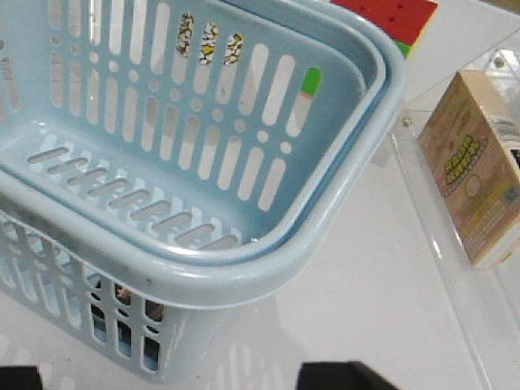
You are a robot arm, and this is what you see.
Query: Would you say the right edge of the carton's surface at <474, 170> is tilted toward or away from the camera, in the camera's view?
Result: toward
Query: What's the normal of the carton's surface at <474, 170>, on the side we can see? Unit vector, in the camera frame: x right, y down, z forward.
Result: x=-0.96, y=-0.06, z=-0.26
